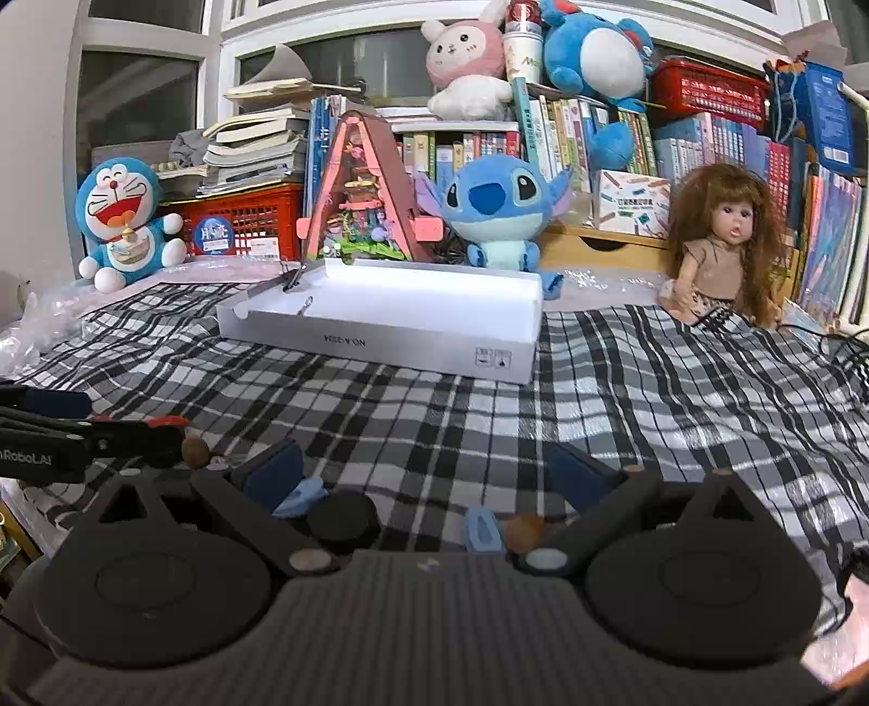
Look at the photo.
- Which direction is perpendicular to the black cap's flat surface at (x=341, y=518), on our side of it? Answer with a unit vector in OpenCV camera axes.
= [-0.03, -0.88, -0.47]
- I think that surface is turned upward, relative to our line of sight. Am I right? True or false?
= True.
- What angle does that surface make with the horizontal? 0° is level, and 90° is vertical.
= 3 degrees.
